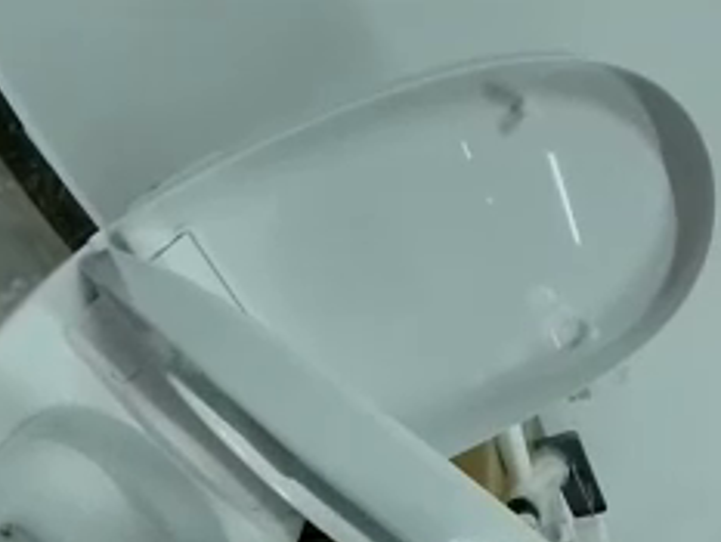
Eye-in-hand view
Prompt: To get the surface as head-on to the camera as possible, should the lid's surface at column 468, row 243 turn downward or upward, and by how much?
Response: turn it 21° up

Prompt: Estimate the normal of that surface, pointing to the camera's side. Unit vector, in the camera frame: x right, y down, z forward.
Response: x=-0.05, y=0.41, z=-0.91

